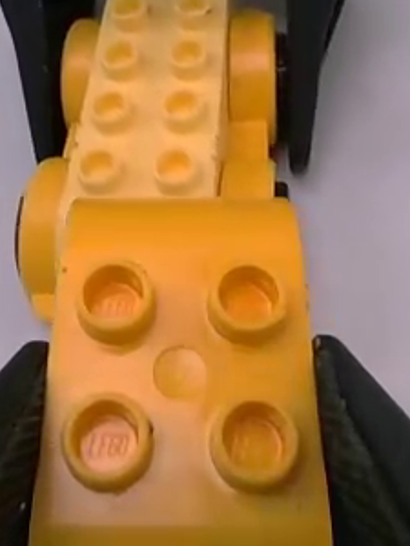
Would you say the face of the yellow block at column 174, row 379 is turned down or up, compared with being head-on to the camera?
up
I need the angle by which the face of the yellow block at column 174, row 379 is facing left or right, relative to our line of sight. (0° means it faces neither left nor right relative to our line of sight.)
left by 3°
